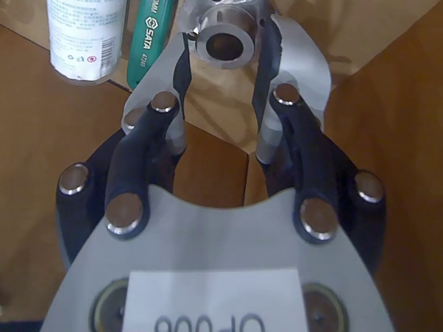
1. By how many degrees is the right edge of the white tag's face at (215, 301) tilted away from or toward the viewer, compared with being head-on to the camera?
2 degrees toward
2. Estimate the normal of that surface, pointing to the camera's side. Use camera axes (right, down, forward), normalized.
[-0.01, -0.28, -0.96]
